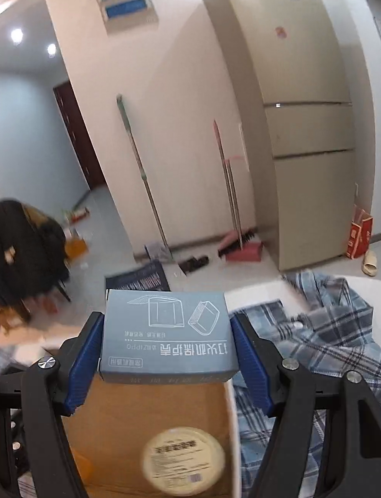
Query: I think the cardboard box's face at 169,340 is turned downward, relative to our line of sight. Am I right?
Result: No
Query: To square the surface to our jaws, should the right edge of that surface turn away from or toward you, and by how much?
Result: Turn it 8° toward me
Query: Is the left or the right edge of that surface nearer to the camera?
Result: The left edge
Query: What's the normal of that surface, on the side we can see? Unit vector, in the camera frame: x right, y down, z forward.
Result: x=0.21, y=-0.70, z=-0.68
